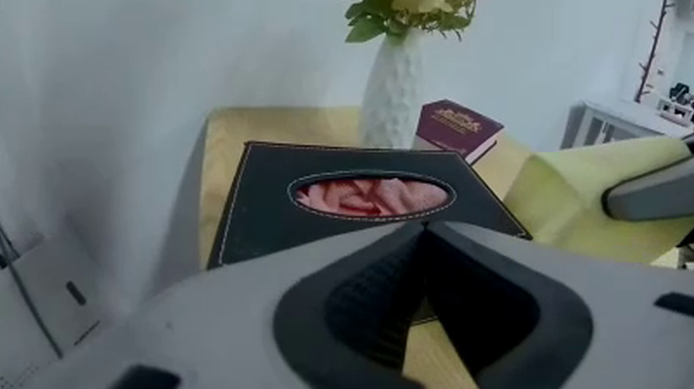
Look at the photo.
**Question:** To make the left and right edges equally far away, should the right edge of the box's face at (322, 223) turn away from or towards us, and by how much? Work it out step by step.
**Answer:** Normal (right, down, forward): (0.12, -0.73, -0.67)
Result: turn it 4 deg towards us

